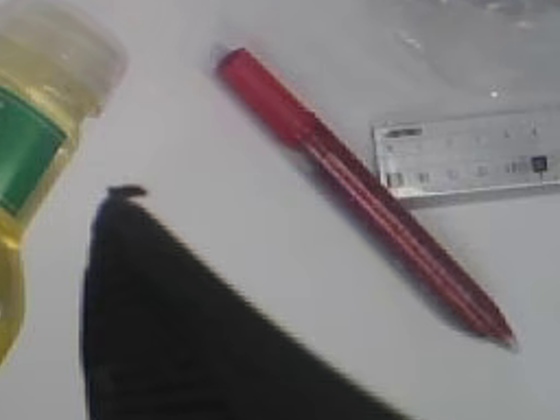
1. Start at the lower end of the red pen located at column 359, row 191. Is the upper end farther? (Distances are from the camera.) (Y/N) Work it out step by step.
Ends: upper column 227, row 53; lower column 509, row 349
Axis, lower to upper (right, down, forward): x=-0.61, y=-0.68, z=-0.40
Result: N
